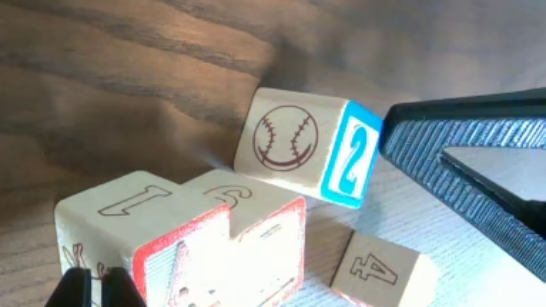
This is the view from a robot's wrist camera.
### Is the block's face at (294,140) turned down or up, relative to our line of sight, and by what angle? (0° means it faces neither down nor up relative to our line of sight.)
14° up

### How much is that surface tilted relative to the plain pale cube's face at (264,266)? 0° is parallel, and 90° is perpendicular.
87°

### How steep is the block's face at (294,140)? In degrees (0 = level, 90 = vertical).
88°

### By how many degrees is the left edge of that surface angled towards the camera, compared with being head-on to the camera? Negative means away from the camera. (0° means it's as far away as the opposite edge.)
-25

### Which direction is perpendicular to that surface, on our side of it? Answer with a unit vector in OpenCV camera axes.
x=-0.45, y=-0.20, z=-0.87

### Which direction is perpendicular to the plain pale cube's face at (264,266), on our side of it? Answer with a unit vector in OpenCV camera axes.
x=0.82, y=0.22, z=-0.53

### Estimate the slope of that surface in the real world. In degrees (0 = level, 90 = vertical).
1°

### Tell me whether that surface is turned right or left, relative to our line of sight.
right

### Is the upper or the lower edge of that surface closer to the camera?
upper

